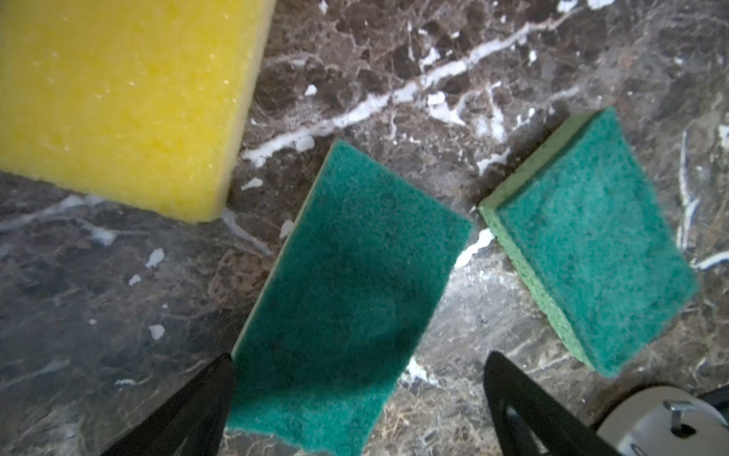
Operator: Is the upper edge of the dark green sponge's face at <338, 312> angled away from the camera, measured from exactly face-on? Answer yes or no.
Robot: No
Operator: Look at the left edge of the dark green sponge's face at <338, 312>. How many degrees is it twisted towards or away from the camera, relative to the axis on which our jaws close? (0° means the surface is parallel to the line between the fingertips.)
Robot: Towards the camera by 11°
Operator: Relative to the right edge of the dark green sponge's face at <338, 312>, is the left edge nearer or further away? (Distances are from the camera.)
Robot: Nearer
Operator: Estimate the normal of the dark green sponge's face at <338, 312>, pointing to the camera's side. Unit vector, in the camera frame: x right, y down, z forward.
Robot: [0.23, 0.15, -0.96]
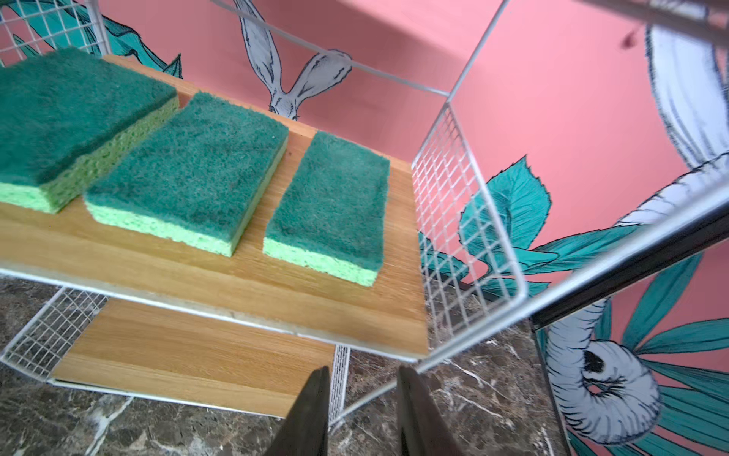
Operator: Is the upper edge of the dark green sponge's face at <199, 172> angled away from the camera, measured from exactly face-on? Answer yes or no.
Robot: Yes
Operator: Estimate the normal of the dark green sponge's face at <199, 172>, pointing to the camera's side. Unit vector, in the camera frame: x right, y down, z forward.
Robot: [0.34, -0.63, -0.70]
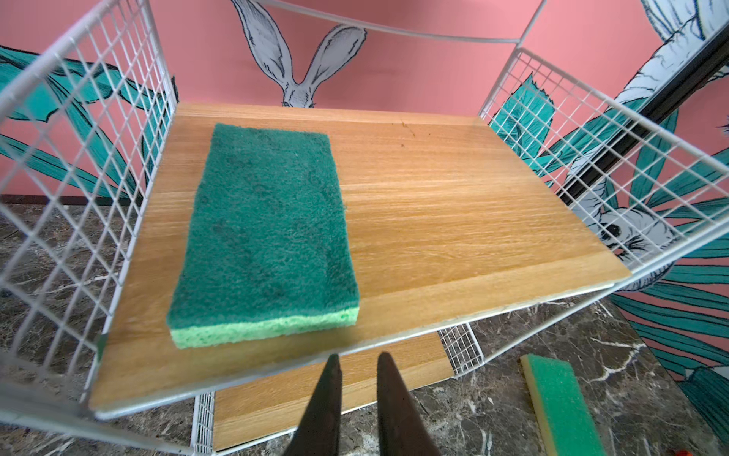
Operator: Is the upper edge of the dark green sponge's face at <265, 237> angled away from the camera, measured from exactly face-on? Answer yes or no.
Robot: Yes
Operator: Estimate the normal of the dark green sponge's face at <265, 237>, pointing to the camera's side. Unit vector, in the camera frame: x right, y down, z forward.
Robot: [0.24, -0.62, -0.75]
